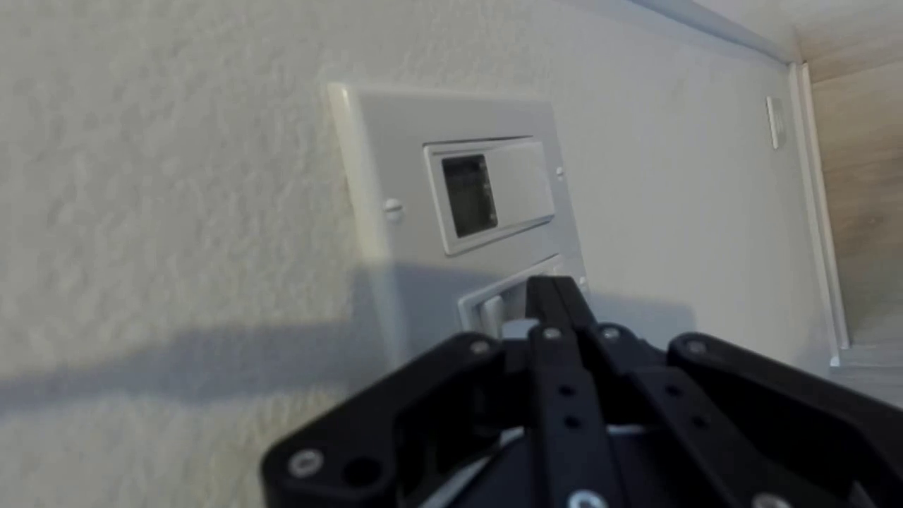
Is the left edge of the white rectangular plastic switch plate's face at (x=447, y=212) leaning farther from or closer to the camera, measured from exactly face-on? closer
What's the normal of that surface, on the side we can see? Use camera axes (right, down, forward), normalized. (0.75, -0.10, -0.66)
